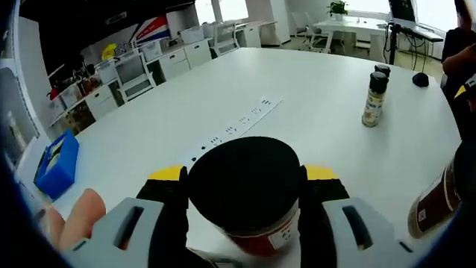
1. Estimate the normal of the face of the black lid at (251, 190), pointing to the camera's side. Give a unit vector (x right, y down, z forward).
(-0.11, -0.65, -0.75)
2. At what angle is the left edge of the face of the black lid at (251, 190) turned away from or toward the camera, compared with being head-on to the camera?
away from the camera by 3 deg
